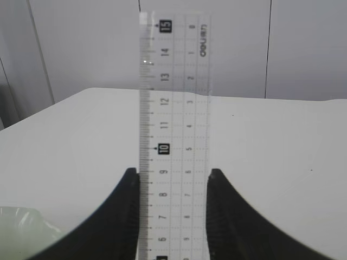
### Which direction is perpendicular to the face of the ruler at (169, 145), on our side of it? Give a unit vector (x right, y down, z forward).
x=0.04, y=0.16, z=-0.99

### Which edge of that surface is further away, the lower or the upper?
the lower edge

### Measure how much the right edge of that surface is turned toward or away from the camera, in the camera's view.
away from the camera by 2 degrees

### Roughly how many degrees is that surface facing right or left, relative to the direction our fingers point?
right by 1 degree

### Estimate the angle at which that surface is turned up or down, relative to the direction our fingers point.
up by 17 degrees

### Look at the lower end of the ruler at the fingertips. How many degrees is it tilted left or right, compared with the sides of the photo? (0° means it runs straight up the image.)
0 degrees

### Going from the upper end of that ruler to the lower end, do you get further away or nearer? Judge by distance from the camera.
further away

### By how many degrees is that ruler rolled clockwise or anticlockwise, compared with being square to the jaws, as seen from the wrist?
0 degrees

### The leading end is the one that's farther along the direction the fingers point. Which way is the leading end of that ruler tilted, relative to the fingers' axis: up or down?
up

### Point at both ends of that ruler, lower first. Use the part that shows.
(173, 259) and (174, 12)

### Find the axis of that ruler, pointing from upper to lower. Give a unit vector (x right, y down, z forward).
x=0.00, y=0.99, z=0.16

